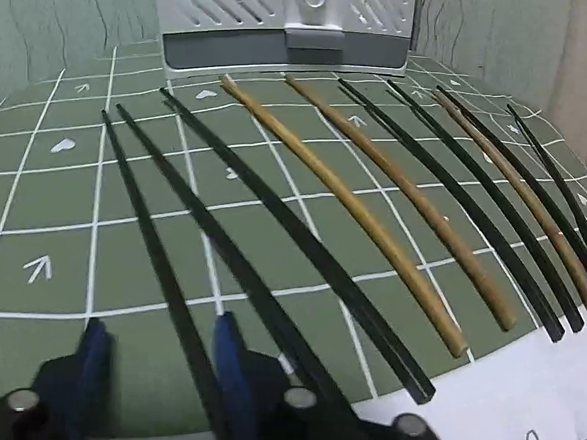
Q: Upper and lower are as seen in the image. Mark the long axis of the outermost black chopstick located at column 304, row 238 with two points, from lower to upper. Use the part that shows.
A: column 429, row 400 and column 160, row 89
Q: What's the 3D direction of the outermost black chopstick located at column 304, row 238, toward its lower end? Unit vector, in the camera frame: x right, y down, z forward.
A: x=0.57, y=0.62, z=-0.54
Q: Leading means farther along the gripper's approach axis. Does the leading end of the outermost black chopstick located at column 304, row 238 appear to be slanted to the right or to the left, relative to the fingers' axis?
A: left
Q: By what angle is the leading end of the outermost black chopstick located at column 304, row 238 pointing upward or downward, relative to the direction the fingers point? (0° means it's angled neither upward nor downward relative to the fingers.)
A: 28° up
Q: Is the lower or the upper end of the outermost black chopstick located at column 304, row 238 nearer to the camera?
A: lower
